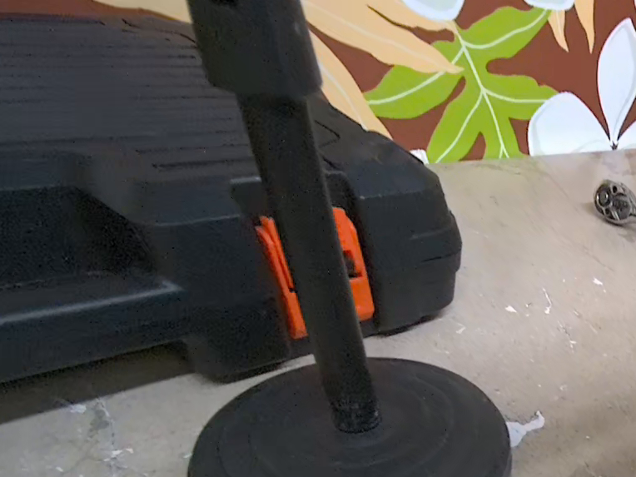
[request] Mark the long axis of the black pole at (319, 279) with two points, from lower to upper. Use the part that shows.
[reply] (360, 431) and (271, 96)
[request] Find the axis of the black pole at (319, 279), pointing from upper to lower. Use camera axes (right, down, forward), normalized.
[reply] x=0.13, y=0.92, z=0.38
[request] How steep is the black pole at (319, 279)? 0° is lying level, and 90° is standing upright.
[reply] 89 degrees.
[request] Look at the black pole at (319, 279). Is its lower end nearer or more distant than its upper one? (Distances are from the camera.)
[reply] More distant.
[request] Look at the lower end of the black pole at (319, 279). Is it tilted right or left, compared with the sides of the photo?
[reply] Right.
